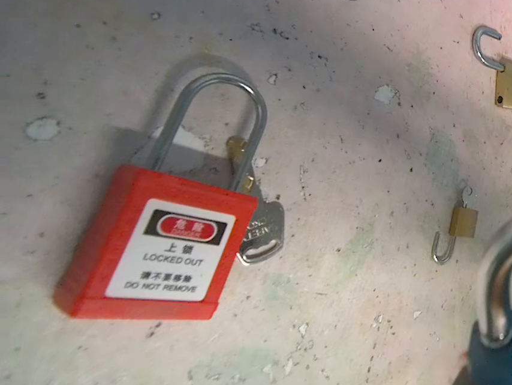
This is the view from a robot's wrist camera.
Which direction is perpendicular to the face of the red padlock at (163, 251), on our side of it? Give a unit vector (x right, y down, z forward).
x=0.44, y=0.11, z=-0.89
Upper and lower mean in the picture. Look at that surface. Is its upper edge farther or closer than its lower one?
Closer.
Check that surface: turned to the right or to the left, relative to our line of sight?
Right.
